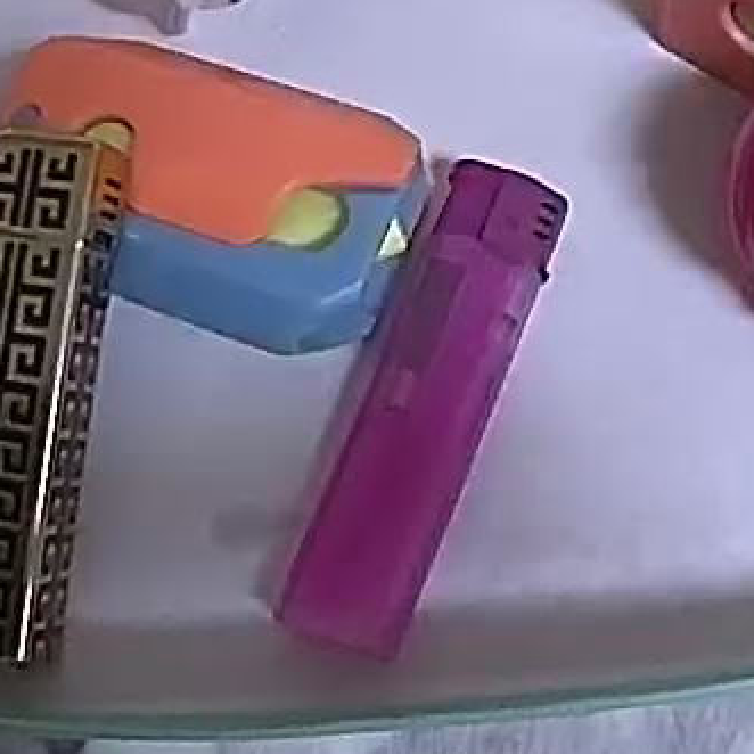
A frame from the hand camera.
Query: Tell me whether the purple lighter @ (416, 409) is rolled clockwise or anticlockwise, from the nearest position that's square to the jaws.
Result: clockwise
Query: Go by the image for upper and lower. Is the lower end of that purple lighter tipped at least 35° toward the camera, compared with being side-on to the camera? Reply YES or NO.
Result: NO
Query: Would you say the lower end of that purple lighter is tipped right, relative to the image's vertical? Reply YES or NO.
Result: NO
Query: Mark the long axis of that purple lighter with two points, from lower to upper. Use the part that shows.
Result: (323, 651) and (506, 166)
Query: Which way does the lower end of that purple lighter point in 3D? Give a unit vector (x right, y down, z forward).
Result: (-0.35, 0.91, -0.24)
